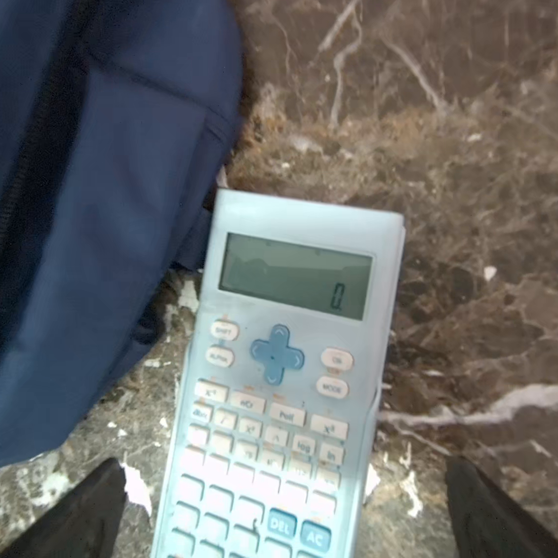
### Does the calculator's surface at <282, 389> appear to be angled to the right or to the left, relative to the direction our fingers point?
Left

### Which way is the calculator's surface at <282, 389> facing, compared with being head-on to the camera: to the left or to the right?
Left

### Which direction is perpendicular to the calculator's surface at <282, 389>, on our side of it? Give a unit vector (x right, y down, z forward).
(-0.25, -0.02, -0.97)

